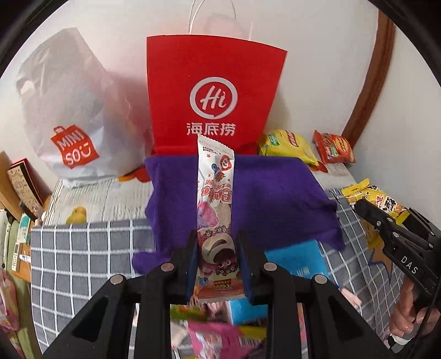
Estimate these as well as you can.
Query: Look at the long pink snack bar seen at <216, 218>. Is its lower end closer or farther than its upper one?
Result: closer
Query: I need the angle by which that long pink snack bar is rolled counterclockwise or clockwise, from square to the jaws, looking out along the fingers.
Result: 3 degrees counterclockwise
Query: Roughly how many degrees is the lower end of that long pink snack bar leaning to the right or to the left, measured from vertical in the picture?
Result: 2 degrees to the right
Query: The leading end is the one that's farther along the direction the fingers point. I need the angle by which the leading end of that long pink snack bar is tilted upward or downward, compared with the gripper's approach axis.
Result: 54 degrees upward
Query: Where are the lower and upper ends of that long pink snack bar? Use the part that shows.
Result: <219, 302> and <212, 134>
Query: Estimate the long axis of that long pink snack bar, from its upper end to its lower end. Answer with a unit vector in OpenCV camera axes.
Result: (0.05, 0.90, -0.42)
